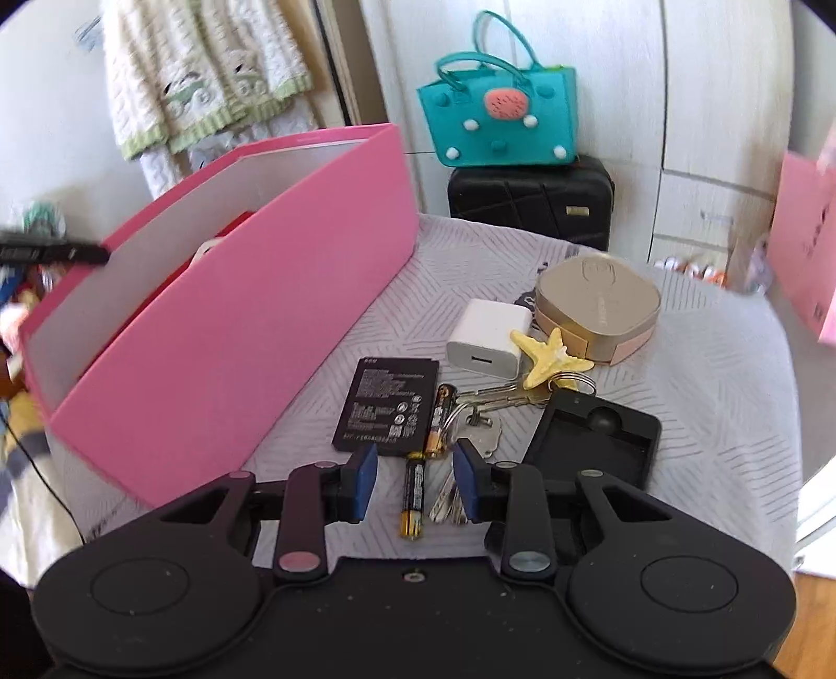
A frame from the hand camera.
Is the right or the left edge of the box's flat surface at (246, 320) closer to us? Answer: left
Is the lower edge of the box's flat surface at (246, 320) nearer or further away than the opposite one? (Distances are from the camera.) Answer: further away
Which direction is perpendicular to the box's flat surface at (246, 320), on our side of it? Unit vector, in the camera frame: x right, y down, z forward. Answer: [0.87, 0.23, -0.43]
